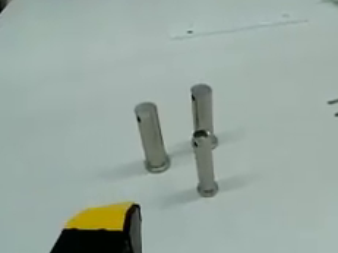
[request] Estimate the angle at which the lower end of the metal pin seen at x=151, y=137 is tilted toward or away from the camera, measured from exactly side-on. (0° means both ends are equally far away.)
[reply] 39° away from the camera
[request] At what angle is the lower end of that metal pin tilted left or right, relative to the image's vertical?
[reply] 13° right
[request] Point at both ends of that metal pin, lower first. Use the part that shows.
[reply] x=159, y=172 and x=144, y=102
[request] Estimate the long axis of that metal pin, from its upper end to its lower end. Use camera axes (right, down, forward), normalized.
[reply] (0.13, 0.79, 0.60)
